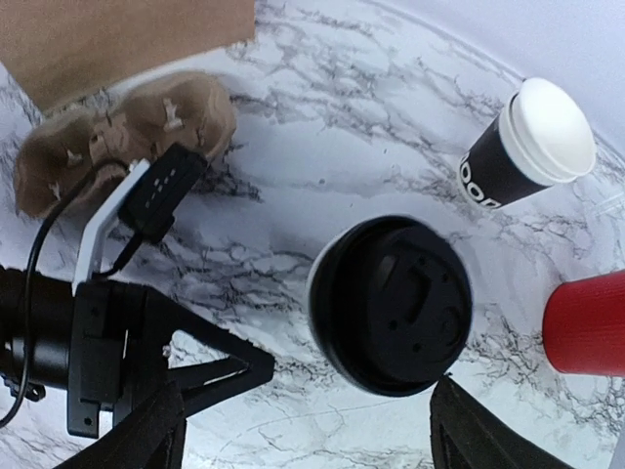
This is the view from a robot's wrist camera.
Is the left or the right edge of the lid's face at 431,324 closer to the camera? the left edge
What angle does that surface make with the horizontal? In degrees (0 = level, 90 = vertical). 13 deg
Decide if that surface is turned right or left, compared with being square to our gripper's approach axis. right
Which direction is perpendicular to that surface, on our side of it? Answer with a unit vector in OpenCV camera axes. [0.36, -0.22, -0.91]
